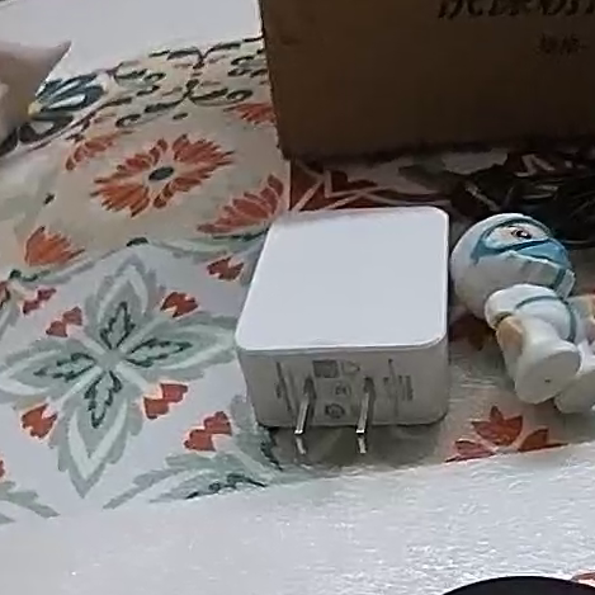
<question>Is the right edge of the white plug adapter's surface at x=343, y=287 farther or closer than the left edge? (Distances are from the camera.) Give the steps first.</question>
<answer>Normal (right, down, forward): [-0.16, -0.78, -0.60]
Result: closer</answer>
